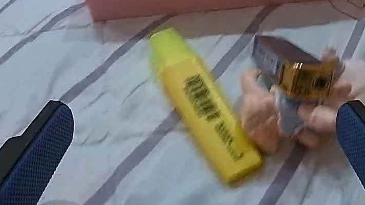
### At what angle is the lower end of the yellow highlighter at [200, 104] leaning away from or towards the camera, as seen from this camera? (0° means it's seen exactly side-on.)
28° towards the camera

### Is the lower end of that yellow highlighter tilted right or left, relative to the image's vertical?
right

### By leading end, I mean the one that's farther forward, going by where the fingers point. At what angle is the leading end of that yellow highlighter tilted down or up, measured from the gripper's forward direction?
28° up

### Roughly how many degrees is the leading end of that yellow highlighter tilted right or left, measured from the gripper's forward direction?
28° left

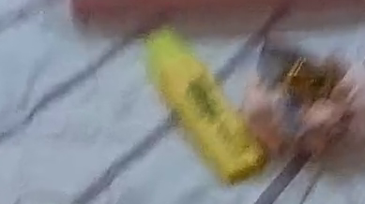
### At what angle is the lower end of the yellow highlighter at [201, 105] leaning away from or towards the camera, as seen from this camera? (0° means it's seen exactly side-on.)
32° towards the camera

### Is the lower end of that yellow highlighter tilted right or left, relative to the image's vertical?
right

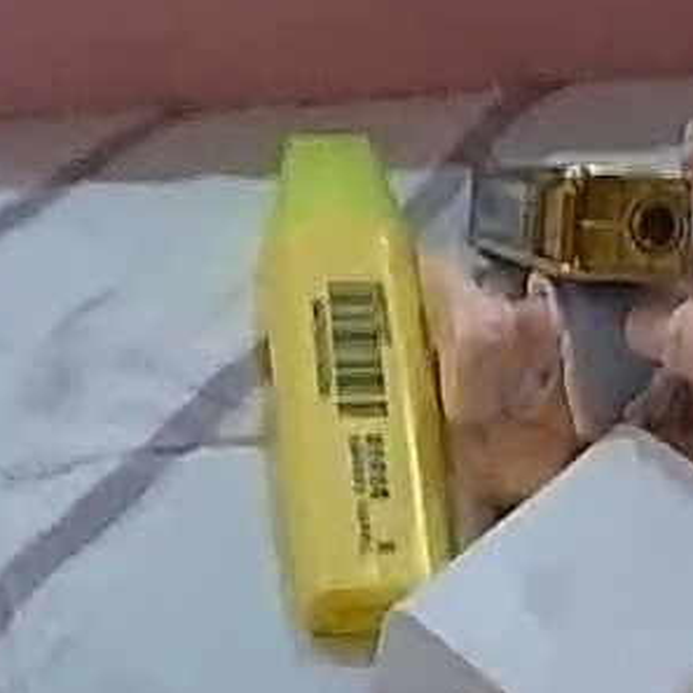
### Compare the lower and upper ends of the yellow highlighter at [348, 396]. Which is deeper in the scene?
the upper end

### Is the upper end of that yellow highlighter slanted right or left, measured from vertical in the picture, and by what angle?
5° left

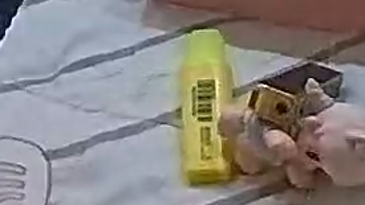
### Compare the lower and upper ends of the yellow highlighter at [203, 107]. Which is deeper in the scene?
the upper end

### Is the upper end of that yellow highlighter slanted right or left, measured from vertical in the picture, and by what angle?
1° right

